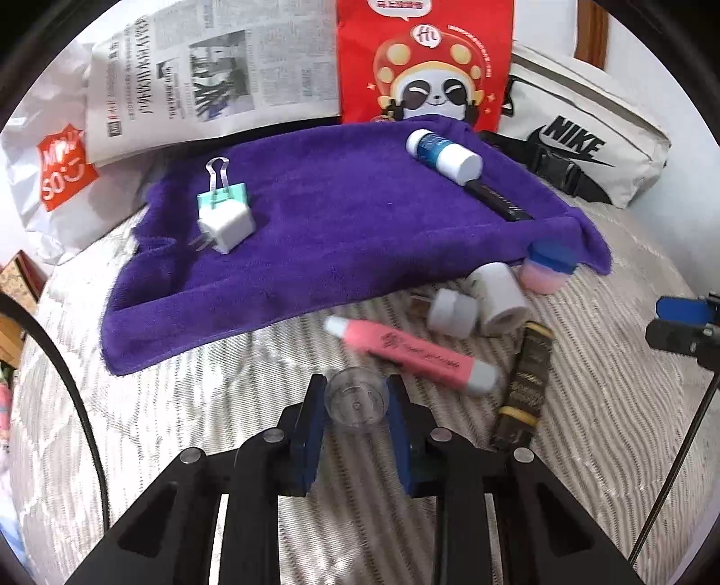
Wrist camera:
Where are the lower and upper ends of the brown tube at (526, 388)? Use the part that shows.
(505, 452) and (540, 322)

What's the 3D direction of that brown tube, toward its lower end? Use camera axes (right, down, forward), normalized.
x=-0.52, y=0.66, z=-0.54

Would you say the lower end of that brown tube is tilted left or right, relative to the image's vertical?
left

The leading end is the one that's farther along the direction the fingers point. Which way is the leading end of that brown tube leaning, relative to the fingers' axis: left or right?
right

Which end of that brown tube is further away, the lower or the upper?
the upper end

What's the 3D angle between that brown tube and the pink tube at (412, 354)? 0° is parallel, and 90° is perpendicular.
82 deg

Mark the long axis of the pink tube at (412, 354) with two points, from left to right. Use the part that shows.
(325, 321) and (499, 385)

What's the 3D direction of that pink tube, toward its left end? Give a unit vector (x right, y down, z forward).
x=-0.92, y=-0.32, z=0.25

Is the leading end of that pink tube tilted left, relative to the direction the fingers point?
yes

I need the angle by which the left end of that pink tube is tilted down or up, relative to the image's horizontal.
20 deg up

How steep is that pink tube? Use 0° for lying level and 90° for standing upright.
1 deg

